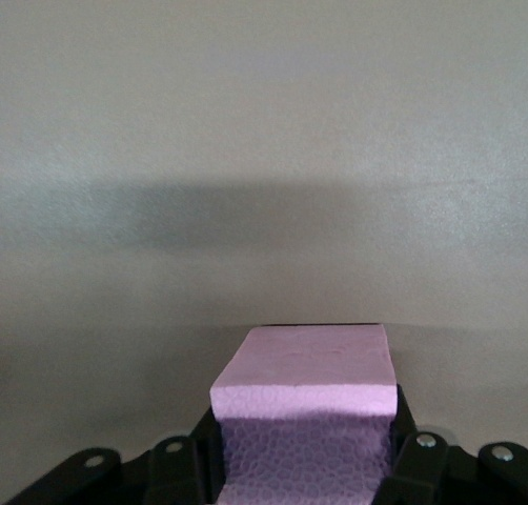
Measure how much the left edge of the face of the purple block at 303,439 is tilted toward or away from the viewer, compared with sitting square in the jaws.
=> Away from the viewer by 2°
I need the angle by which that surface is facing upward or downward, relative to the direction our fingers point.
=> Upward by 2°
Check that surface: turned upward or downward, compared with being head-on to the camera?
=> Downward
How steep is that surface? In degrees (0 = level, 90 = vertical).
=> 2°
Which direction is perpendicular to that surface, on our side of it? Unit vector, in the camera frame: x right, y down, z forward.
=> [-0.21, 0.08, -0.97]
